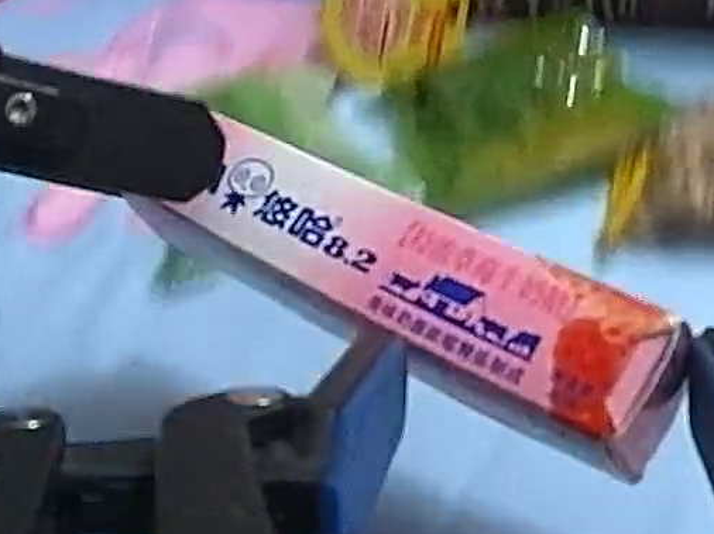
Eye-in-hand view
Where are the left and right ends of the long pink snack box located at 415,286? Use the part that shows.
161,145 and 675,416
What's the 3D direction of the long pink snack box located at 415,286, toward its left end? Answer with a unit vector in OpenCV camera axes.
x=-0.74, y=-0.40, z=0.55
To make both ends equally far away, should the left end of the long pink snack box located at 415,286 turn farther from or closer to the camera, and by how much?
Turn it 32 degrees closer to the camera
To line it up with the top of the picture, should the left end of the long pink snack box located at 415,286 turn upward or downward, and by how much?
Turn it 28 degrees downward
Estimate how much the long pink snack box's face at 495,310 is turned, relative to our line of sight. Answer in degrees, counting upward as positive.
23
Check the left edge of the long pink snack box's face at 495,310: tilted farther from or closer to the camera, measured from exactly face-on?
Farther from the camera
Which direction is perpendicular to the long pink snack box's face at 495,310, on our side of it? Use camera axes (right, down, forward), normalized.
x=-0.34, y=-0.42, z=-0.84
